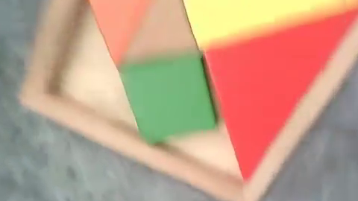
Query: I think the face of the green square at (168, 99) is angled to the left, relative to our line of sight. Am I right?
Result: Yes.
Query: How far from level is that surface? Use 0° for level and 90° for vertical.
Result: 2 deg.
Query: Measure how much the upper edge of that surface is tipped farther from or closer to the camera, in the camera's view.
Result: Closer to the camera by 13 deg.
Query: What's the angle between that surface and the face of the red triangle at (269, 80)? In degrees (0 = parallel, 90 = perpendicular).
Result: 2 deg.
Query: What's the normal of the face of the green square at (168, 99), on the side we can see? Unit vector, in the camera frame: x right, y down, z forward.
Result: x=-0.21, y=0.22, z=-0.95
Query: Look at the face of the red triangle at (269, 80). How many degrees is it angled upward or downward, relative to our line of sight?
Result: Downward by 10 deg.
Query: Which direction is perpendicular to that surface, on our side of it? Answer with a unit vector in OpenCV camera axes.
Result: x=-0.17, y=0.22, z=-0.96
